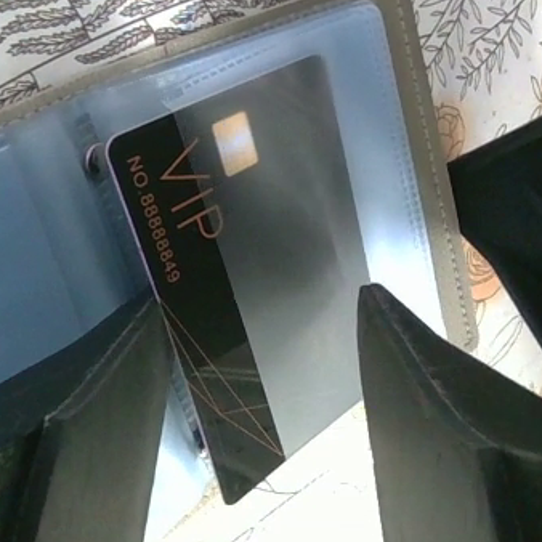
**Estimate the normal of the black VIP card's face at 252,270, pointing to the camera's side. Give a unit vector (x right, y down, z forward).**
[0.50, 0.27, -0.82]

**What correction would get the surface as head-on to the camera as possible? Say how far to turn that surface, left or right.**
turn it left by 30 degrees

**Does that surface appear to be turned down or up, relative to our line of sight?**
down

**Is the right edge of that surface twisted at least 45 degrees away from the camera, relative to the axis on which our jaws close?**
no

